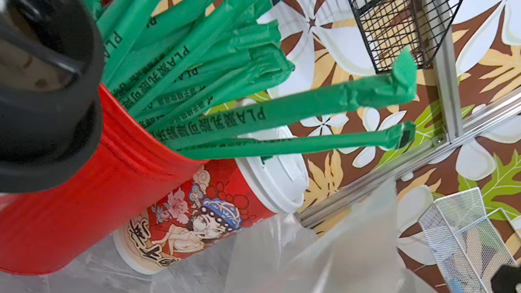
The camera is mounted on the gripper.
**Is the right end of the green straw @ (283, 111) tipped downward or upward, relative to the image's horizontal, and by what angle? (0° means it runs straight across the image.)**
Up by 13°

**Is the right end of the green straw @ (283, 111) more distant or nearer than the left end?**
Nearer

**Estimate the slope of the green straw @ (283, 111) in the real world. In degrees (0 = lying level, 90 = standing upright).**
63°

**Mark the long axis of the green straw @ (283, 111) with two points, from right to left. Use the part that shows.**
(416, 79) and (155, 142)

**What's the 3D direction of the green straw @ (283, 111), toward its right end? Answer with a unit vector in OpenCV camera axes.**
(0.80, -0.14, -0.58)

